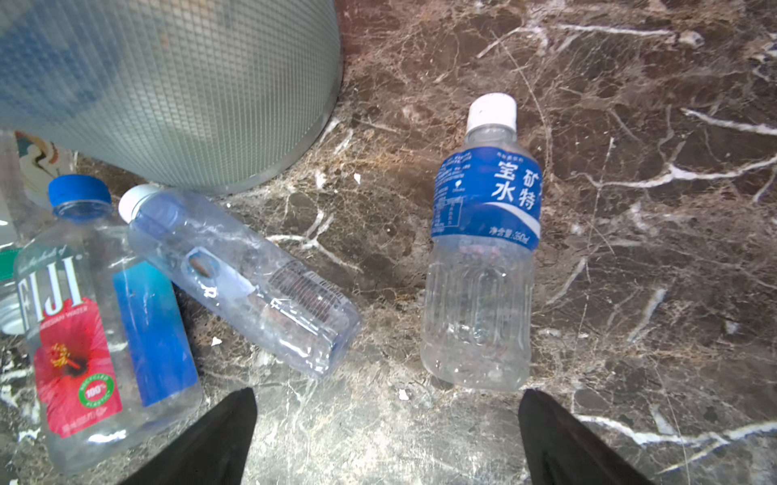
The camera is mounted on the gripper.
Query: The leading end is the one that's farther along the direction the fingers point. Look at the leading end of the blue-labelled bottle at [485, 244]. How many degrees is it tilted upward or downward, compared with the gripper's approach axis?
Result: 56° up
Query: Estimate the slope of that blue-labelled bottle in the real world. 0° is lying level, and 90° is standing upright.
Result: 0°
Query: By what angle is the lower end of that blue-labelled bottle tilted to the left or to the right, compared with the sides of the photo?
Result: 5° left
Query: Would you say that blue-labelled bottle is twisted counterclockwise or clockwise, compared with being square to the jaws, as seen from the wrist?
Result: CW
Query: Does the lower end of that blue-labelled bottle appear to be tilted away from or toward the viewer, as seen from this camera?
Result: toward
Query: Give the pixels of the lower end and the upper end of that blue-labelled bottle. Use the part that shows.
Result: [473, 390] and [498, 92]
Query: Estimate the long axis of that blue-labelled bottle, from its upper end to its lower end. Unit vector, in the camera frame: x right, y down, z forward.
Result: [-0.13, 0.98, -0.15]
